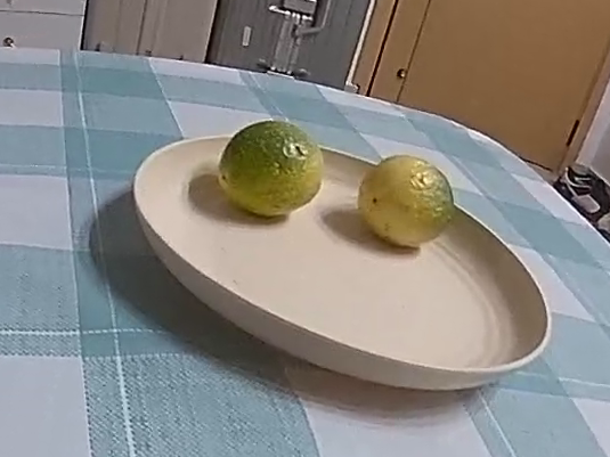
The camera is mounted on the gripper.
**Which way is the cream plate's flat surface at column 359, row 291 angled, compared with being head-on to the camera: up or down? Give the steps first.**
Normal (right, down, forward): [0.27, -0.86, -0.43]
Result: Up.

